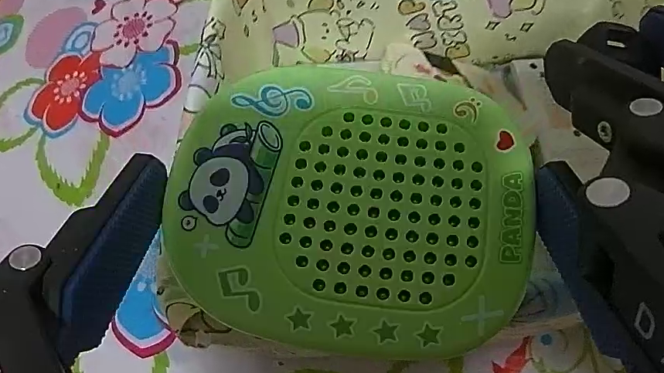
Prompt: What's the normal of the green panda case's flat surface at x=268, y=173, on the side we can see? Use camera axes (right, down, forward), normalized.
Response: x=-0.05, y=-0.32, z=-0.95

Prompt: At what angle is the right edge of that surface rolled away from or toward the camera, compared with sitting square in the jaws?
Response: 2° toward the camera.

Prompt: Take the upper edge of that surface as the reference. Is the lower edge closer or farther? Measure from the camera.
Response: Closer.

